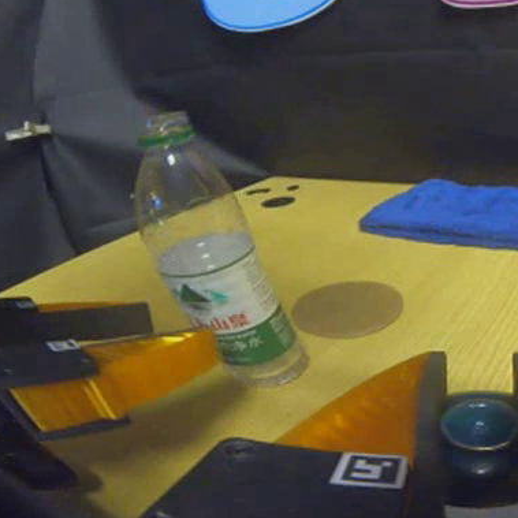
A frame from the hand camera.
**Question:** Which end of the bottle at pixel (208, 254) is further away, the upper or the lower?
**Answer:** lower

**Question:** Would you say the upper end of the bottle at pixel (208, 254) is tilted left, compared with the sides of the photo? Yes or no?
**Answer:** yes

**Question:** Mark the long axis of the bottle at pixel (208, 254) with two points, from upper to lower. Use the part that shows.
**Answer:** (155, 116) and (284, 383)

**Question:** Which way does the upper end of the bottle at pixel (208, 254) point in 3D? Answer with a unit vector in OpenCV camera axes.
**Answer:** (-0.36, -0.86, -0.35)

